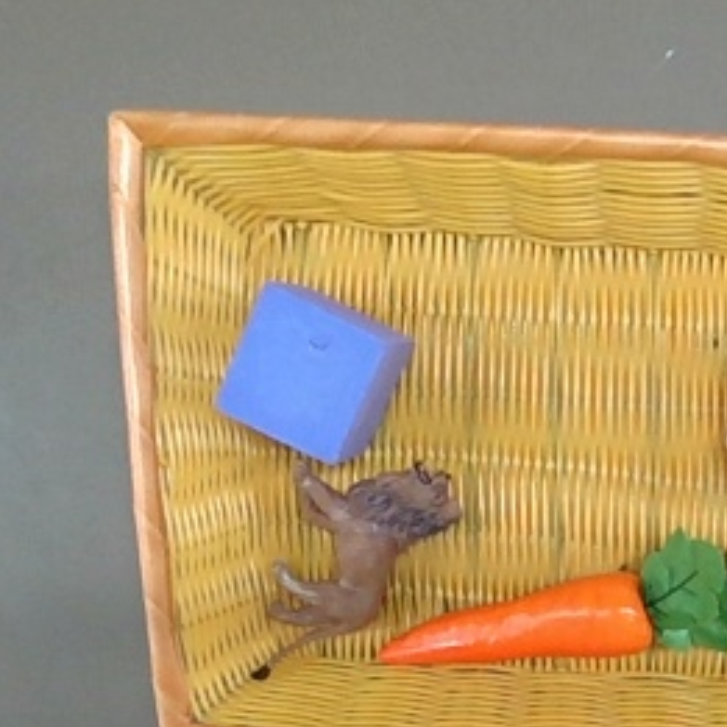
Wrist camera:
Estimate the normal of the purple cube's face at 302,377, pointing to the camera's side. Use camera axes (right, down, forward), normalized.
(-0.22, -0.01, -0.98)
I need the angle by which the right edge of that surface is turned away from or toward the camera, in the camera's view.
16 degrees toward
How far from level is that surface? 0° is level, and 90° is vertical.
5 degrees
